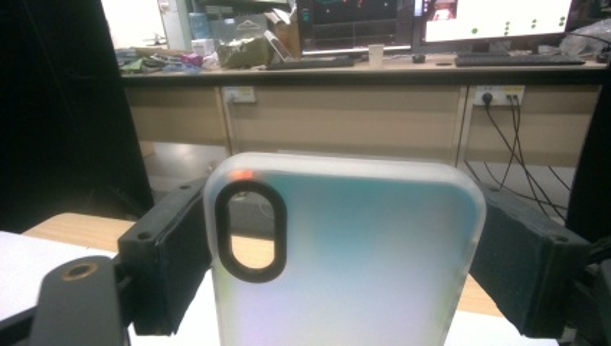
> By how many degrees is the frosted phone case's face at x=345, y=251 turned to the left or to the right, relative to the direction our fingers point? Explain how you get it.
Normal (right, down, forward): x=-0.05, y=0.35, z=-0.93
Fingers: x=0.00, y=-0.31, z=0.95
Result: 3 deg to the left
